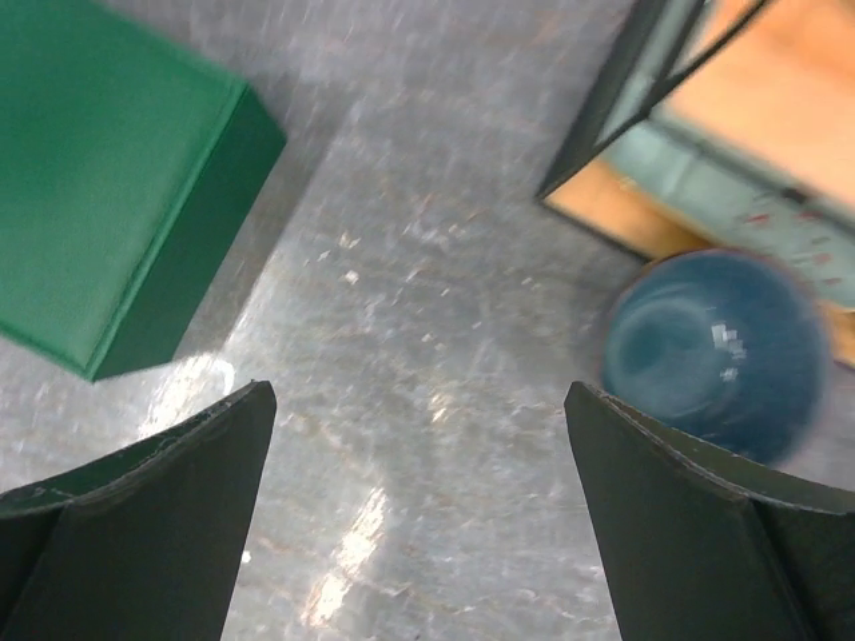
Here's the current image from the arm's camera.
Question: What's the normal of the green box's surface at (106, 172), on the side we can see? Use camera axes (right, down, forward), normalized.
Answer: (0.08, 0.03, -1.00)

